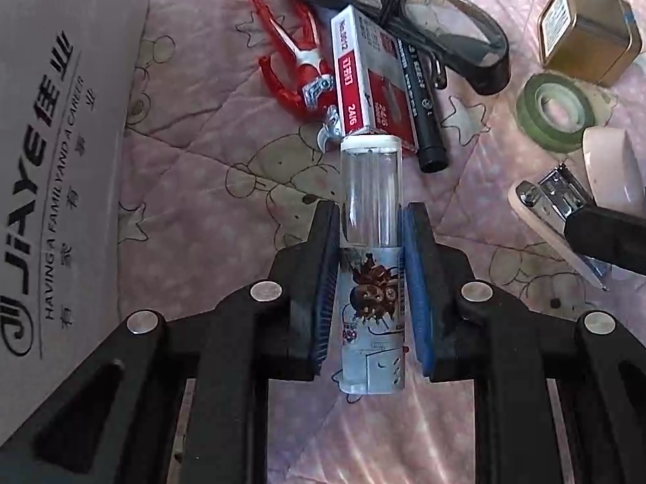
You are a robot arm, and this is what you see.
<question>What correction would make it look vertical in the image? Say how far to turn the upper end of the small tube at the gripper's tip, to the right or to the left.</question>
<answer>turn it right by 2°</answer>
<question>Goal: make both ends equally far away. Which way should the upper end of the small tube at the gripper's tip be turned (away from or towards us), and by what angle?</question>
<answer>turn it away from us by 4°</answer>
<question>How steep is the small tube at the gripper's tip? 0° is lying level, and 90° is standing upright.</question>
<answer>14°</answer>
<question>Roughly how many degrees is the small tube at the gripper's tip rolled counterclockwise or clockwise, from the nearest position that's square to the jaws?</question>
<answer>CCW by 2°</answer>
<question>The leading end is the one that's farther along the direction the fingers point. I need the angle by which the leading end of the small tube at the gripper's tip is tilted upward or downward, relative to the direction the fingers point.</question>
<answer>up by 56°</answer>
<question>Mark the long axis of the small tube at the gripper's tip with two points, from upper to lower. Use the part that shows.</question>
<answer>(366, 134) and (375, 394)</answer>
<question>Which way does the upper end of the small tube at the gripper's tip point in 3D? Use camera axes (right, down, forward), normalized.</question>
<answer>x=-0.01, y=-1.00, z=0.00</answer>
